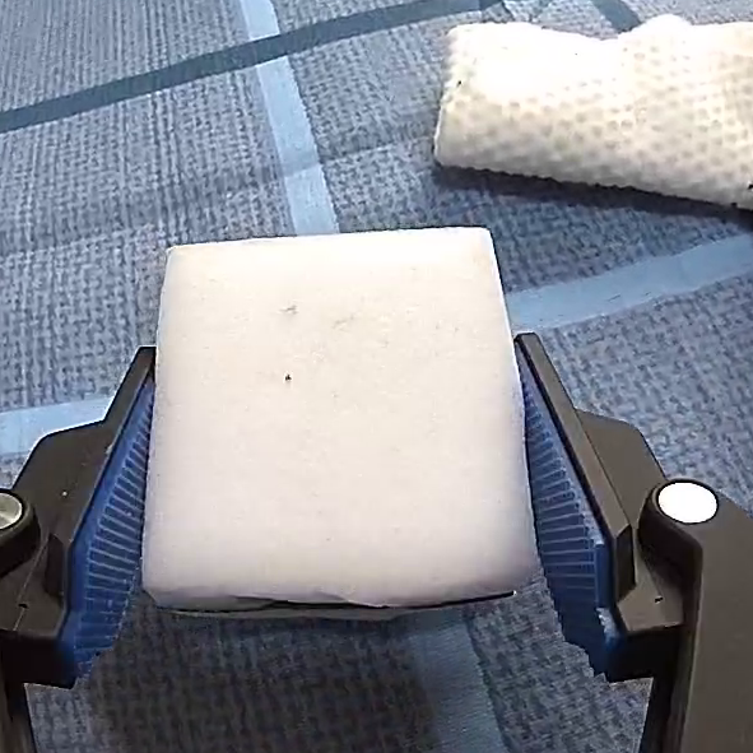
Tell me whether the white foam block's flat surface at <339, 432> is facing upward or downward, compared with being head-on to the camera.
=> Upward
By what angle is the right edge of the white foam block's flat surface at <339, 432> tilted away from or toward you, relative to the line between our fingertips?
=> Toward me by 2 degrees
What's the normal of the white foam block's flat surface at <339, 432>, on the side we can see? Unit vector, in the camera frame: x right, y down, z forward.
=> (0.03, -0.42, -0.91)
